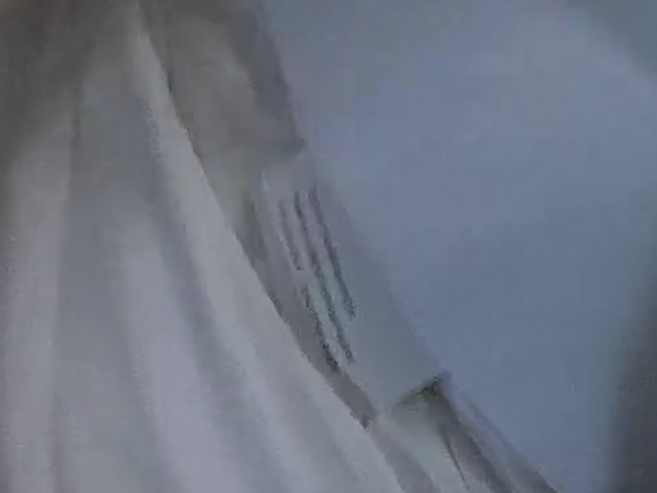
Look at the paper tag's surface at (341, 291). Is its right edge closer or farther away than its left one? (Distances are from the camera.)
Closer.
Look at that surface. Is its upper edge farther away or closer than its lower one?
Farther away.
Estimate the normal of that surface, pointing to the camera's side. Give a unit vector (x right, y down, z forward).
(-0.35, -0.39, -0.85)
